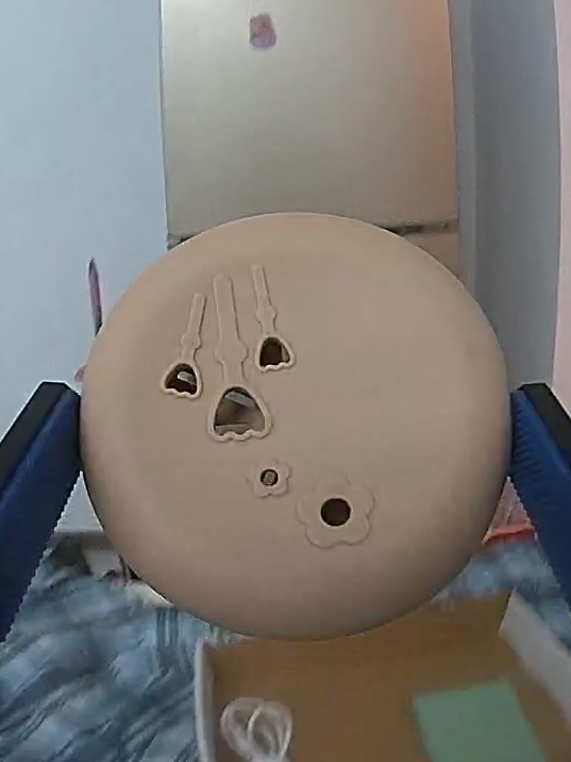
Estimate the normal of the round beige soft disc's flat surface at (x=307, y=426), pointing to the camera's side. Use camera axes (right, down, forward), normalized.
x=-0.04, y=-0.28, z=-0.96
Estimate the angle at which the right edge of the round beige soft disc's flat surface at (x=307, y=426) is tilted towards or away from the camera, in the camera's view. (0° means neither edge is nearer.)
1 degree towards
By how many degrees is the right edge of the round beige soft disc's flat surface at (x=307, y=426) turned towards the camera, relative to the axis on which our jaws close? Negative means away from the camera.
3
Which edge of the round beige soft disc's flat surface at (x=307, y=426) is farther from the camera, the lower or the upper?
upper
